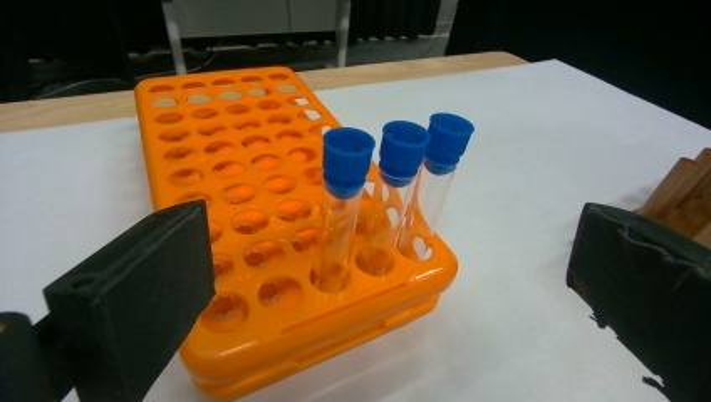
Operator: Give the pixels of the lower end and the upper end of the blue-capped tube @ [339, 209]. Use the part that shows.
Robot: [326, 292] and [352, 128]
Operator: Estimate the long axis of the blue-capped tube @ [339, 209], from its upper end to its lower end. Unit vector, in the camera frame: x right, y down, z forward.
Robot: (-0.14, 0.71, 0.69)
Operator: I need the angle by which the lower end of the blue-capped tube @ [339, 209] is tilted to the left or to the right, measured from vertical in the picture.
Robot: left by 9 degrees
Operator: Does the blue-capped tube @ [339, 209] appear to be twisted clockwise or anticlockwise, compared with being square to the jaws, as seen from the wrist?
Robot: clockwise
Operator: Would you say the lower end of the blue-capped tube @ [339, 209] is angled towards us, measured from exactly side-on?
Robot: no
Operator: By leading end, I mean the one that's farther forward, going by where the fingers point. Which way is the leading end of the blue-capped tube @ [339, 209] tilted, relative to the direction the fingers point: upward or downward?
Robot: down
